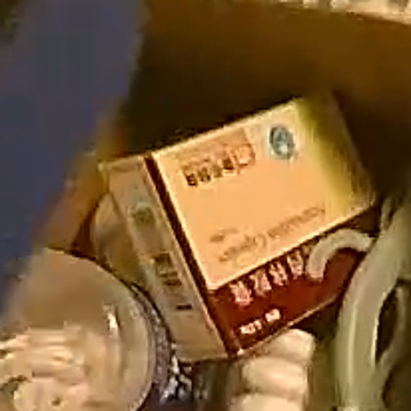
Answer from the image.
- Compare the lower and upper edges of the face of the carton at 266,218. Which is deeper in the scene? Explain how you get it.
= Normal (right, down, forward): x=0.68, y=-0.19, z=-0.71
Result: upper
